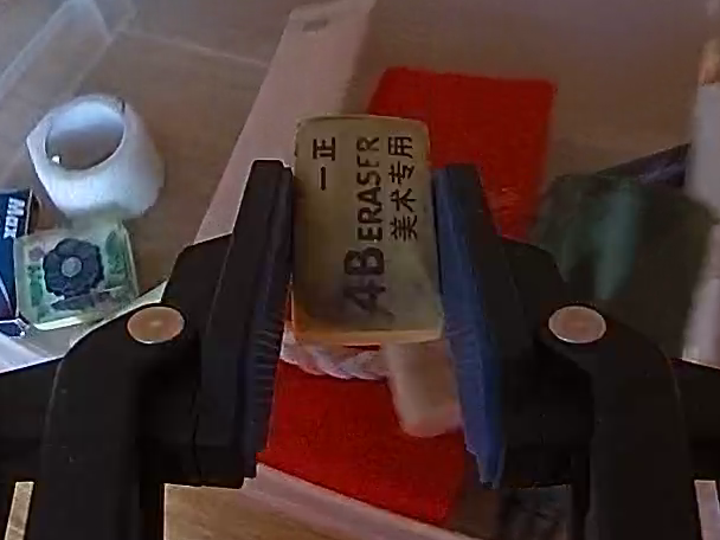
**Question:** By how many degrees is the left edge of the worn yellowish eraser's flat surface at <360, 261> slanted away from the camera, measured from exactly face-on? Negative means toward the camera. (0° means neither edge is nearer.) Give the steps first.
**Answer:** Normal (right, down, forward): (0.00, -0.22, -0.98)
Result: 0

